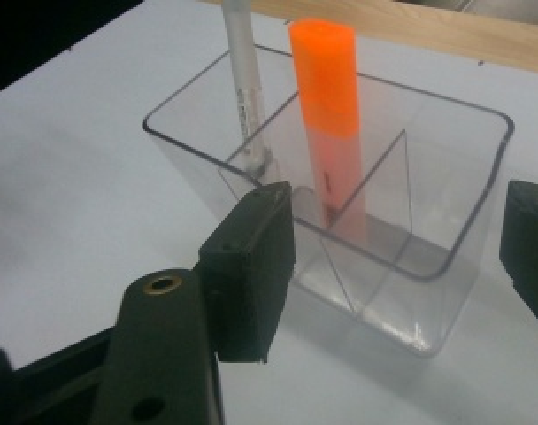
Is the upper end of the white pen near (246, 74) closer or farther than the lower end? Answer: Closer.
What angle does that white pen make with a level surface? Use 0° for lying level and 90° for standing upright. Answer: 67°.
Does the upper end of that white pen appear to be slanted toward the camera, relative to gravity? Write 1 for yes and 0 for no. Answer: 0
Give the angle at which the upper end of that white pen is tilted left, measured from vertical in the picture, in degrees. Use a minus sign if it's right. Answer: 8
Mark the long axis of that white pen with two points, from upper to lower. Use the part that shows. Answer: (235, 0) and (255, 140)
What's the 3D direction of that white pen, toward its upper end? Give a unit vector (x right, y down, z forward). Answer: x=-0.11, y=-0.84, z=-0.54
